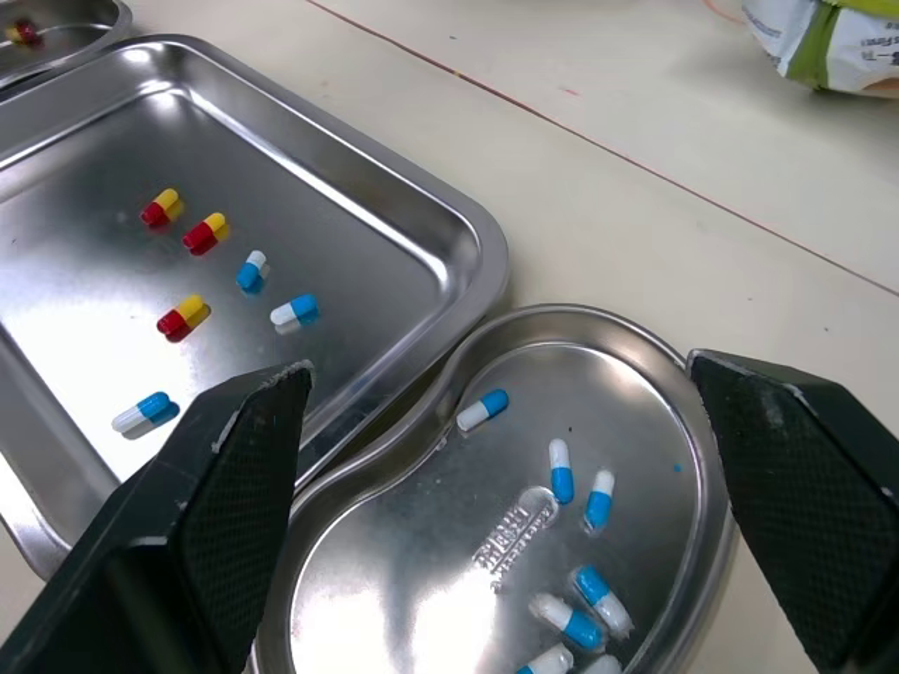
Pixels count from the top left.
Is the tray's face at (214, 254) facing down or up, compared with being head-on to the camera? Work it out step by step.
Normal (right, down, forward): (-0.03, -0.55, -0.83)
Result: Up
